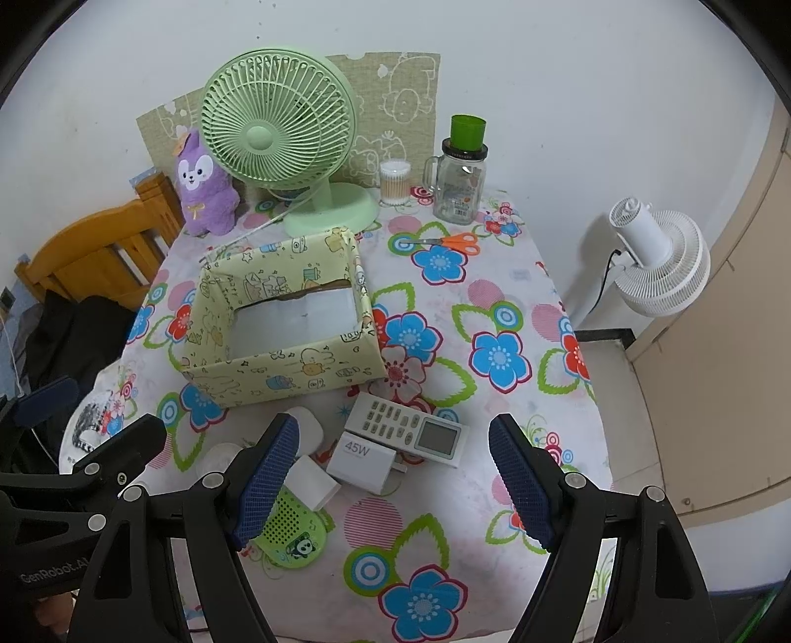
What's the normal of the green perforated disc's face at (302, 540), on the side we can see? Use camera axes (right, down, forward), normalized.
x=-0.02, y=-0.57, z=-0.82

